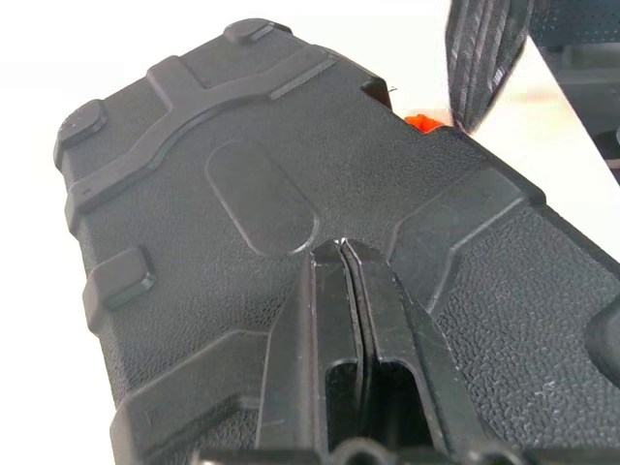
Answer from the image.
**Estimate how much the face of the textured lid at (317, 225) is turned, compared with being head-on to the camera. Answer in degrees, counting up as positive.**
34

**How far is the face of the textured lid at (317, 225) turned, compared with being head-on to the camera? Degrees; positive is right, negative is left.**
-17

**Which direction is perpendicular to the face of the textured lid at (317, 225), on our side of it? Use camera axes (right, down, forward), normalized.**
[-0.26, -0.53, -0.81]

